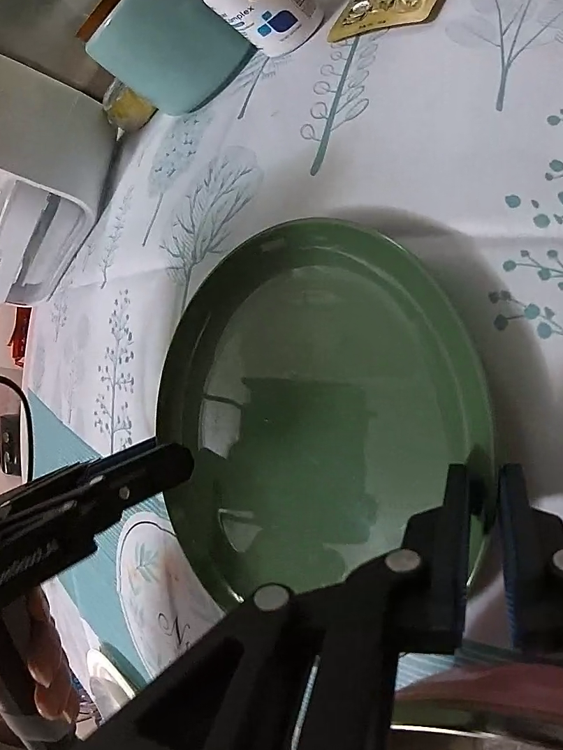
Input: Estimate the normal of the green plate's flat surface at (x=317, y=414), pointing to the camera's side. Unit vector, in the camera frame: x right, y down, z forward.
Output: [-0.70, -0.08, -0.71]
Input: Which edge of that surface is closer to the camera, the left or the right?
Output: the right edge
